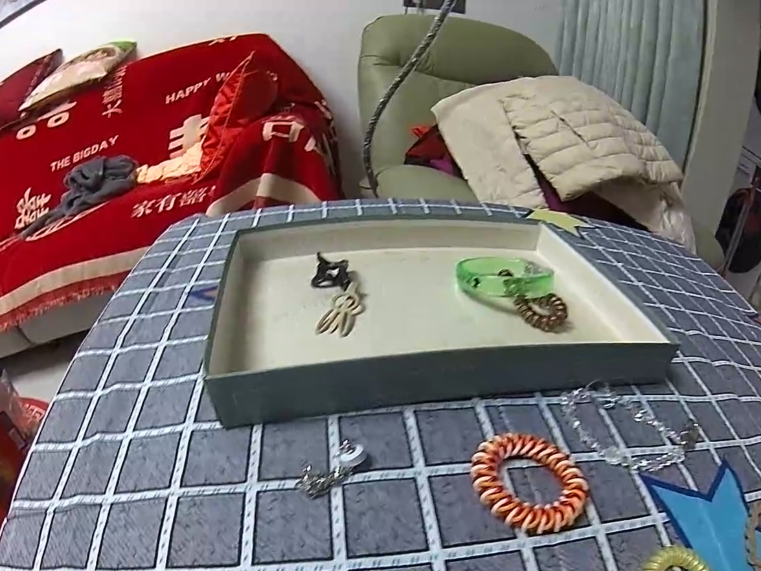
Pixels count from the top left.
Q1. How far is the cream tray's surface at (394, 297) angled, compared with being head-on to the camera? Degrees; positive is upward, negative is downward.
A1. 60

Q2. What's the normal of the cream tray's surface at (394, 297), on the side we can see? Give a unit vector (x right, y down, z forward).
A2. (0.02, -0.88, -0.47)

